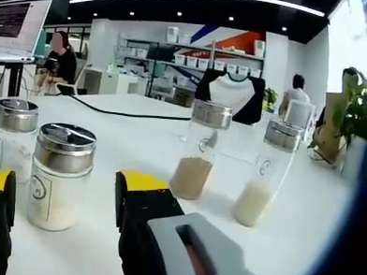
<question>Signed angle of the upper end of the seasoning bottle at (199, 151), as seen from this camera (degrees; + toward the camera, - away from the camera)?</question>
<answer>18</answer>
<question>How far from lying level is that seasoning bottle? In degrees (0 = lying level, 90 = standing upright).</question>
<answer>89°</answer>
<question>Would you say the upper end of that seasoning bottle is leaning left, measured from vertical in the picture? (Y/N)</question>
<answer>N</answer>
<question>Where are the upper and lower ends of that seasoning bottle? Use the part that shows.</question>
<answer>(213, 103) and (180, 197)</answer>
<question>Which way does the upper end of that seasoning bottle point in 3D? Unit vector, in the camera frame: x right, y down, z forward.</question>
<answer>x=0.27, y=-0.93, z=-0.25</answer>
